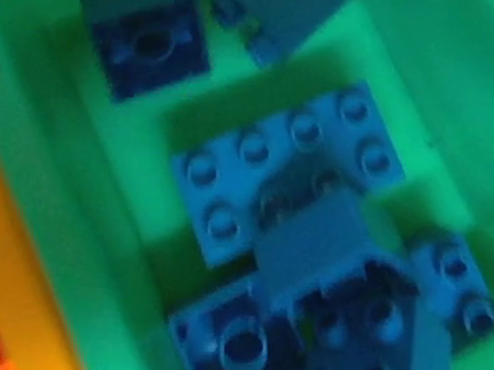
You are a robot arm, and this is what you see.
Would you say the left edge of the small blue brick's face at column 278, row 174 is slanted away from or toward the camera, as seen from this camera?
toward

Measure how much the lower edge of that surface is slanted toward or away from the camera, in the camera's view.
0°

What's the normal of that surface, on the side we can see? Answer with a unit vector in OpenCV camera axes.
(0.09, 0.01, -1.00)

